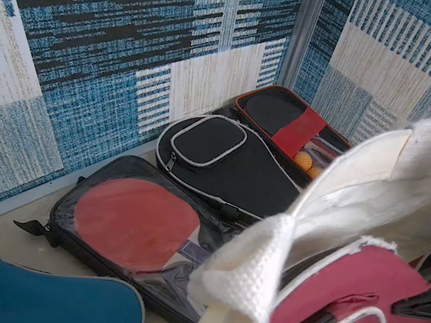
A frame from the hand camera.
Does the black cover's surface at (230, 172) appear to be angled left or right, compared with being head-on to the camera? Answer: right
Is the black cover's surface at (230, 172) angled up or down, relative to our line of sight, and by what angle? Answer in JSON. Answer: {"direction": "up", "degrees": 44}
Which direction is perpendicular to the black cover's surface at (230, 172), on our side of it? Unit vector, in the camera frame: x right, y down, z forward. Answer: (0.18, -0.70, -0.69)
